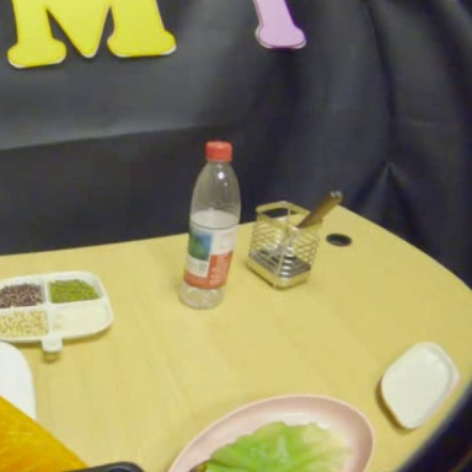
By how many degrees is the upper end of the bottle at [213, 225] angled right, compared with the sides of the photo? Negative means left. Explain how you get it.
Ends: upper [218, 140]; lower [197, 308]
Result: 7
